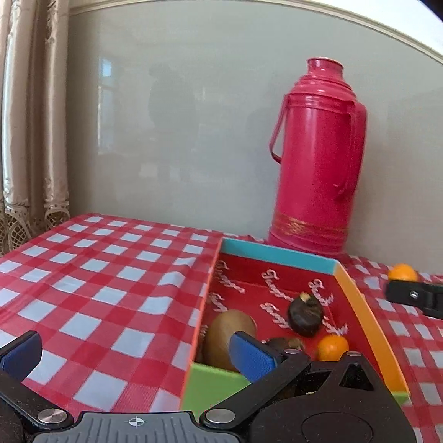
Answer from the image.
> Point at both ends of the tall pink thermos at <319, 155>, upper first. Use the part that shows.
<317, 56> and <307, 253>
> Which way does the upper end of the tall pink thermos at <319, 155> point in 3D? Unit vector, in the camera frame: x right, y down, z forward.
[0.09, -0.97, -0.22]
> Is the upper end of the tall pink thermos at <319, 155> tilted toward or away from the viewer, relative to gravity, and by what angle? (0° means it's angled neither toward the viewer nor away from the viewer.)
away from the viewer by 1 degree
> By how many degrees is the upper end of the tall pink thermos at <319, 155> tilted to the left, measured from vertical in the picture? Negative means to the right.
-3
